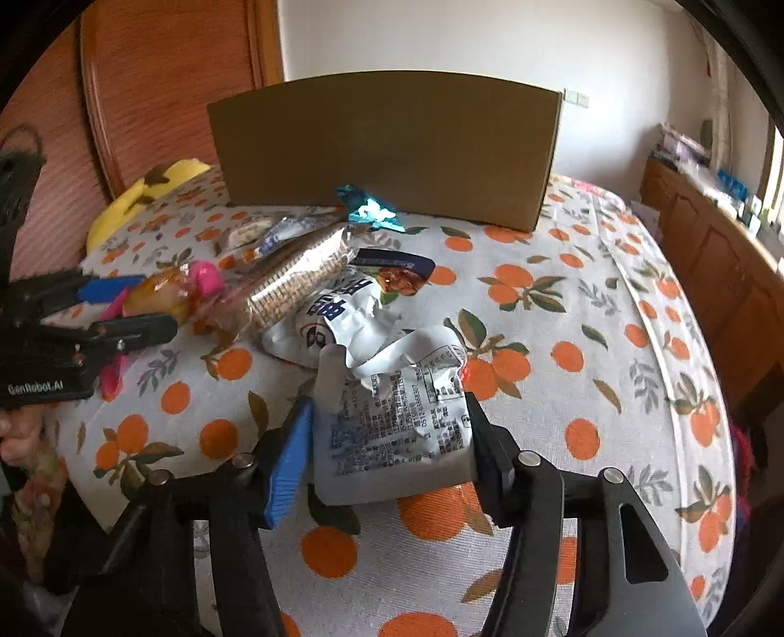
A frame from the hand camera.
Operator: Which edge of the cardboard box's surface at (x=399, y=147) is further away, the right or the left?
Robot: left
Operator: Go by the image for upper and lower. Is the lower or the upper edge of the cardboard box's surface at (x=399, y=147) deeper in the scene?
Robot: lower
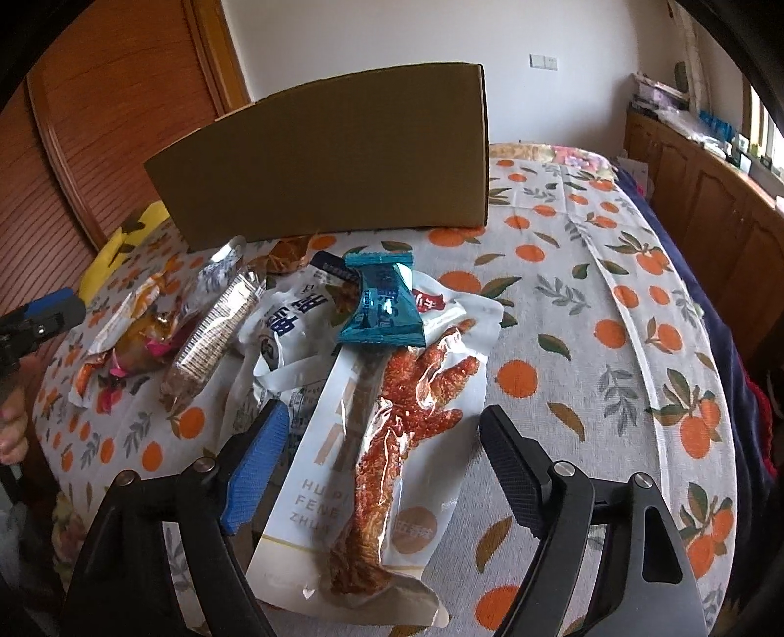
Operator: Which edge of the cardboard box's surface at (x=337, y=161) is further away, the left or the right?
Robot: left
